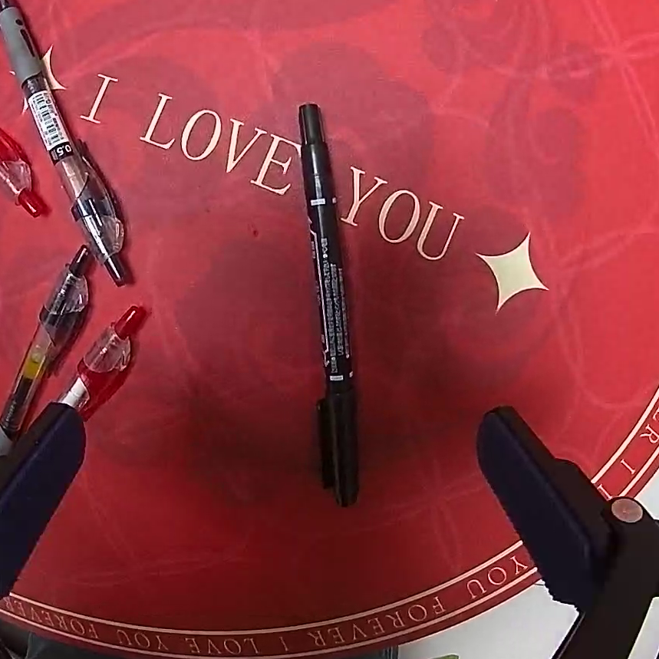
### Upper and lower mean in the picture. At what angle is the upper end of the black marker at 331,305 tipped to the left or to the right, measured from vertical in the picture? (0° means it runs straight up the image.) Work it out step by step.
Ends: upper 310,103; lower 345,506
Result: 5° left.

